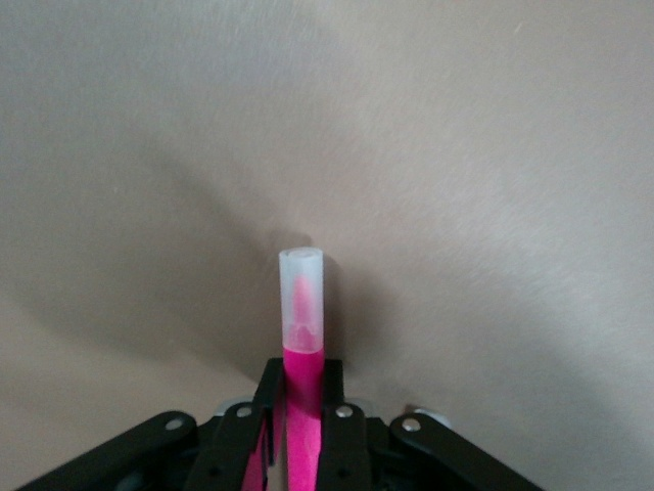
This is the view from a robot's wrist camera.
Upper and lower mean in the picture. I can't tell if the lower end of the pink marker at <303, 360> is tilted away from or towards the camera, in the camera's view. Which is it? Away.
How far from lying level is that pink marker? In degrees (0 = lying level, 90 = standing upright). 4 degrees.
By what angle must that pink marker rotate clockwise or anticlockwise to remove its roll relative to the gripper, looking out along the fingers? Turn it anticlockwise by 2 degrees.
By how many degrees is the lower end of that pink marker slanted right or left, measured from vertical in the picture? 0 degrees.
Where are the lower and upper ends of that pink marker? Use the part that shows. <303, 490> and <302, 248>
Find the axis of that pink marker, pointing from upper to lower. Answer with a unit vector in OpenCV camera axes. (-0.01, 0.98, 0.17)
